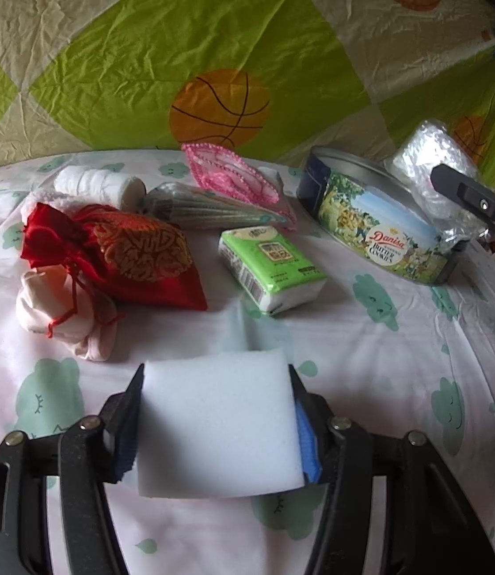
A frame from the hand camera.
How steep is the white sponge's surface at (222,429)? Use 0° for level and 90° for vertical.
13°
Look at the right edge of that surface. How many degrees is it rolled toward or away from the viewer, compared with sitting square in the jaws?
toward the viewer by 4°
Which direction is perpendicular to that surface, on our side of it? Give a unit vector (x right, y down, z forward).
[0.05, -0.61, -0.79]
